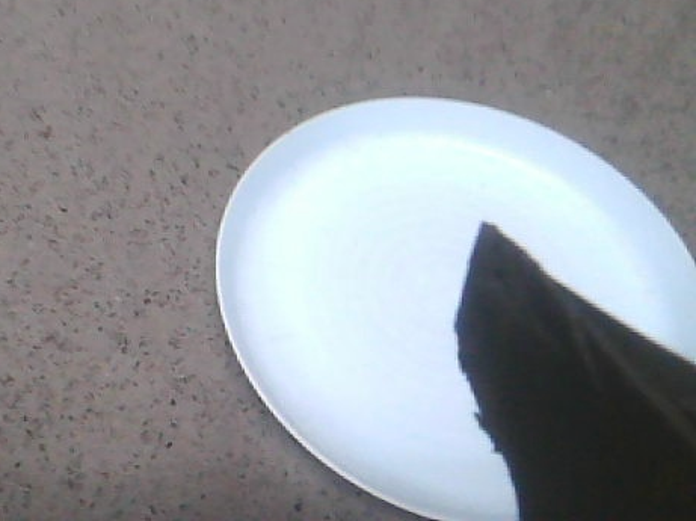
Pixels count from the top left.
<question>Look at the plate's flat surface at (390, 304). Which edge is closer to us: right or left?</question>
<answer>Left.</answer>
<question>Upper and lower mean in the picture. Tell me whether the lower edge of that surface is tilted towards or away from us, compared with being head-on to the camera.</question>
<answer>Towards.</answer>
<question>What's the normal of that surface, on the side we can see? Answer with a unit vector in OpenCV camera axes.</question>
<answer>x=0.12, y=-0.54, z=-0.83</answer>
